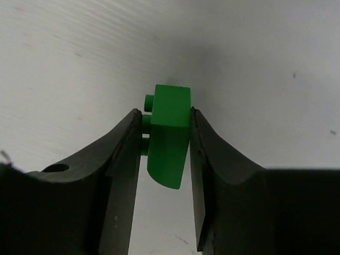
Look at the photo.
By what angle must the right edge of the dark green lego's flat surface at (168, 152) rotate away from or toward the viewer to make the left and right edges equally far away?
turn it away from the viewer by 1°

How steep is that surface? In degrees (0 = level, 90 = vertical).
5°

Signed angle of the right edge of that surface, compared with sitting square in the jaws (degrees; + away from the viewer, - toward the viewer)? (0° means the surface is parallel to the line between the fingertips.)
1

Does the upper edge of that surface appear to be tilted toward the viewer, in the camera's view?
yes

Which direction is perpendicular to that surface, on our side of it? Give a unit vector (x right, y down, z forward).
x=-0.01, y=0.63, z=-0.77

